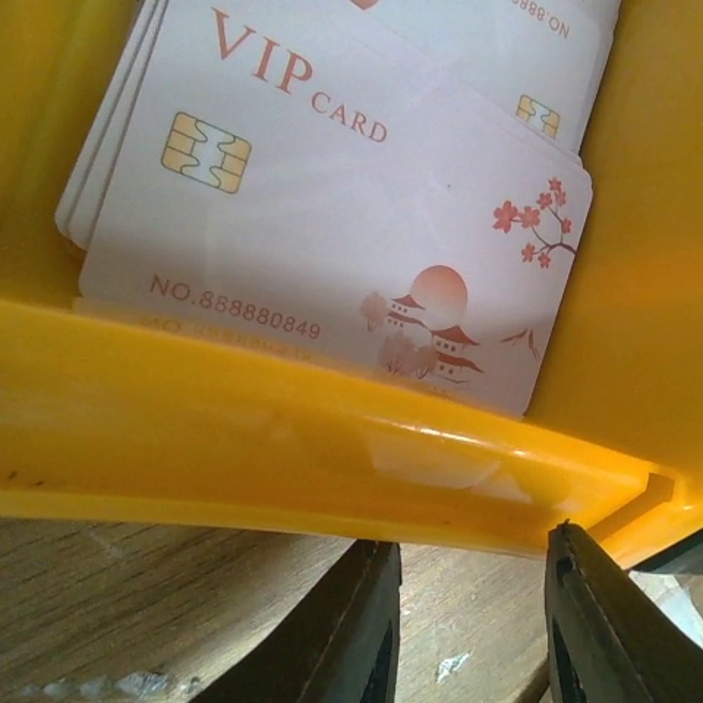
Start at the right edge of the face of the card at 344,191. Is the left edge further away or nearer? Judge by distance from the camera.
Nearer
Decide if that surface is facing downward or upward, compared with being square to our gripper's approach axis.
Upward
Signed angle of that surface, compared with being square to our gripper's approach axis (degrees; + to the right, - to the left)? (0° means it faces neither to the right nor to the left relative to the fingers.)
31
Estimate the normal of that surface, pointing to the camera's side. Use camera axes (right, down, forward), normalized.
(0.29, 0.02, -0.96)
